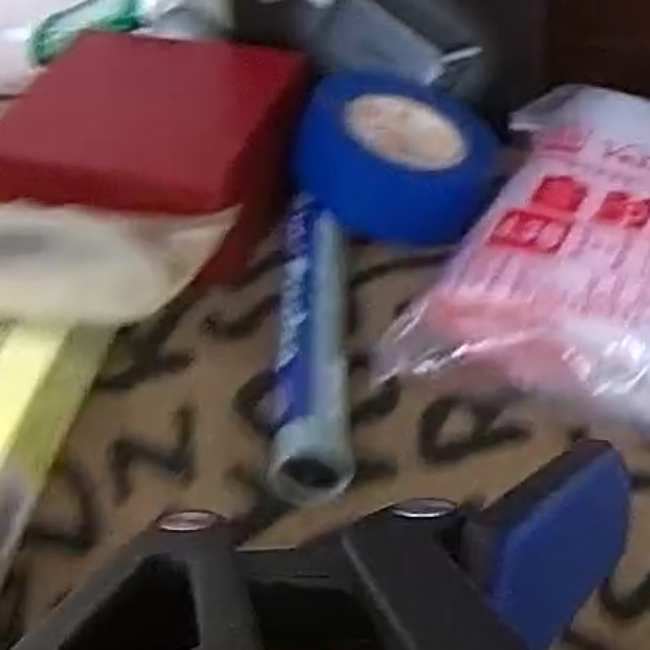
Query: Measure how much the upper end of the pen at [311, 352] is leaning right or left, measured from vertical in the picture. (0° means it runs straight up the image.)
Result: 1 degree right
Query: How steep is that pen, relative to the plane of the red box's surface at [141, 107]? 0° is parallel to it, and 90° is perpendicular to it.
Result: 1 degree
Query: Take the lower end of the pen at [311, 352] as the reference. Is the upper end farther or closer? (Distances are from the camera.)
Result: farther
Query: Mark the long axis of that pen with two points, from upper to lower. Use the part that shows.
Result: [316, 203] and [313, 502]
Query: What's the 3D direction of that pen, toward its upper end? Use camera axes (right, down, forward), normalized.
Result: x=0.02, y=-0.69, z=0.72
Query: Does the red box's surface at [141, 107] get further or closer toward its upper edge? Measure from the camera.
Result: further
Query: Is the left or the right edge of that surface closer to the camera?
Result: right
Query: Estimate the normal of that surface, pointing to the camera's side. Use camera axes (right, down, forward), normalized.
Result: x=-0.08, y=-0.72, z=-0.69
